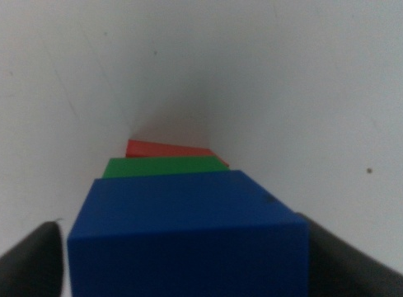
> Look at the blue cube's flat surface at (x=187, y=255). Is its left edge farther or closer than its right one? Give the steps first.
Normal (right, down, forward): [0.40, -0.14, -0.91]
Result: Closer.
